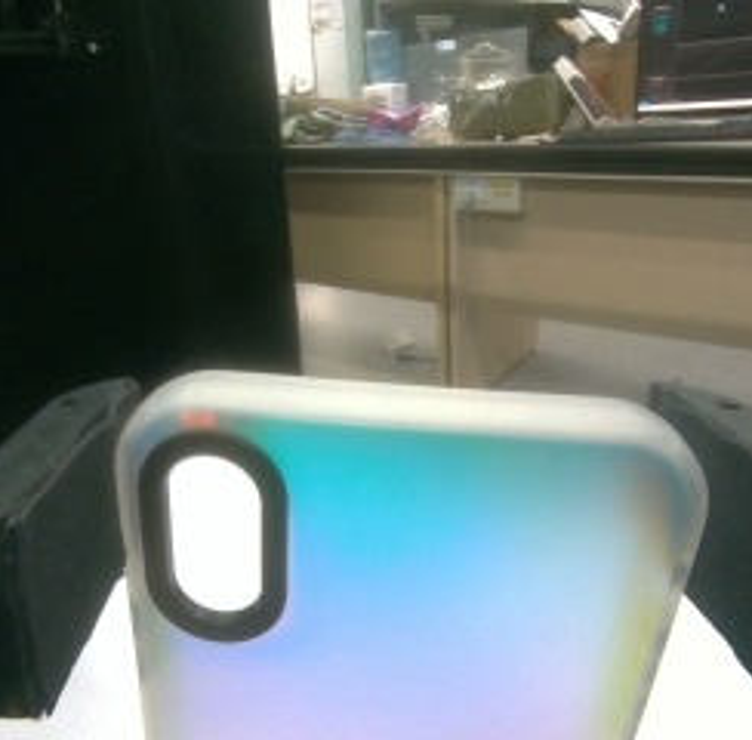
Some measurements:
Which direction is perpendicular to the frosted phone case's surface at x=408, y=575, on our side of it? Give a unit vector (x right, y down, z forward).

x=0.00, y=0.28, z=-0.96

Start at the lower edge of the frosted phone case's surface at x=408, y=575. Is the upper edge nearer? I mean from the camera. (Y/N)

Y

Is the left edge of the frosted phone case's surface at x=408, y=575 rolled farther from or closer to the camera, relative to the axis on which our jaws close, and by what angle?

4 deg farther from the camera

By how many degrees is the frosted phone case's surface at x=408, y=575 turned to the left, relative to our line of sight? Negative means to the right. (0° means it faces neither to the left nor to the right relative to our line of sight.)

-3

